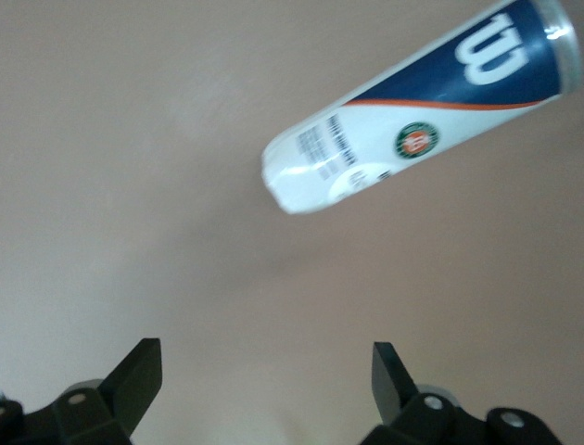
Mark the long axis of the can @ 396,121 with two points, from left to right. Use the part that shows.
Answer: 268,189 and 572,25
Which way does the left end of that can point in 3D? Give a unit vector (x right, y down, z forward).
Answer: (-0.81, 0.38, 0.44)
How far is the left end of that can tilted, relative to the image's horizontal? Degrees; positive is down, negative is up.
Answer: 28
